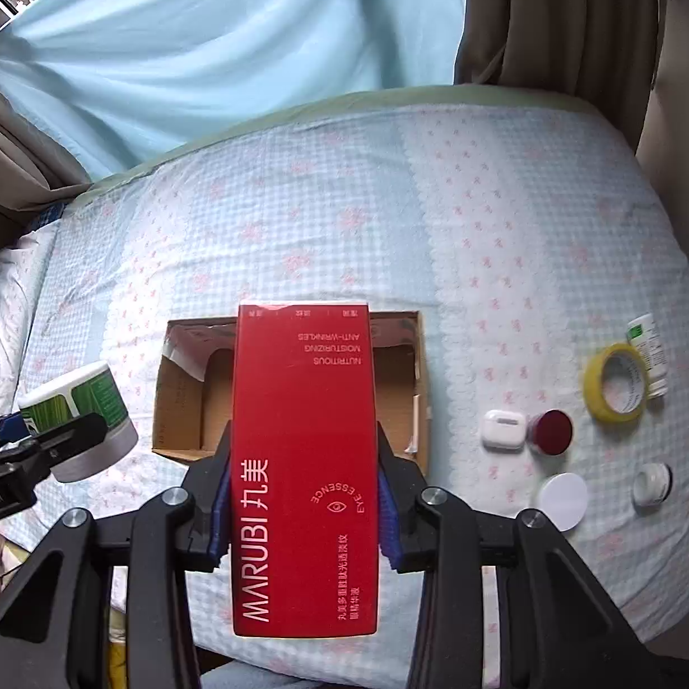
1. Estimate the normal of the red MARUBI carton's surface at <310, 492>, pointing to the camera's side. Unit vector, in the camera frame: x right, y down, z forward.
(0.12, -0.37, -0.92)
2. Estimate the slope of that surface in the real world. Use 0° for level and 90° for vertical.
19 degrees
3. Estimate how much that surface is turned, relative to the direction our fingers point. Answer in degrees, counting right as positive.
0
